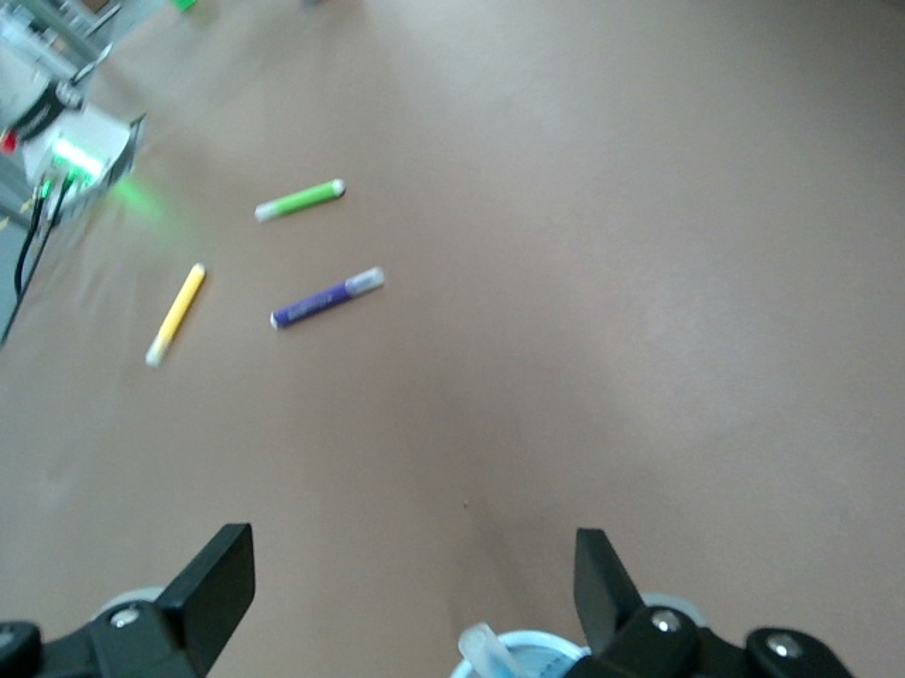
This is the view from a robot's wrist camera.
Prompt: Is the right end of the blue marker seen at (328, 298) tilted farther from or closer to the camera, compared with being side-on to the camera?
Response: closer to the camera

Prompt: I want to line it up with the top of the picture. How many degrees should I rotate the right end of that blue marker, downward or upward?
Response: turn it downward by 23 degrees

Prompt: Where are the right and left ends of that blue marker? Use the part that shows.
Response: (384, 274) and (271, 322)

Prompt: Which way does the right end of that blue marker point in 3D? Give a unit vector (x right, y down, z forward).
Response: (0.89, -0.32, -0.33)

